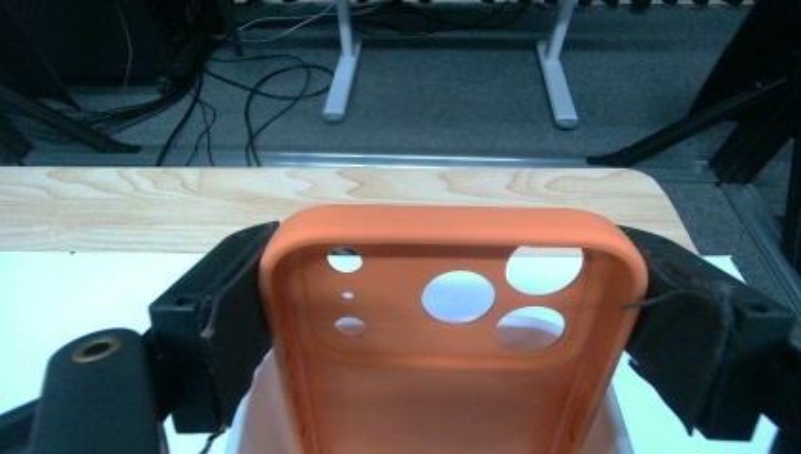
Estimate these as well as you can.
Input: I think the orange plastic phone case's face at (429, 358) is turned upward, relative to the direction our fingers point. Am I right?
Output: no
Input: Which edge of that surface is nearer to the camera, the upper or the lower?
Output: upper
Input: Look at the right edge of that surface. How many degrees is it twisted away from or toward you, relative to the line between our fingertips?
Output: toward by 3 deg
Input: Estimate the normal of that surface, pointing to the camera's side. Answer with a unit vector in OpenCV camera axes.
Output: (-0.04, 0.44, -0.90)
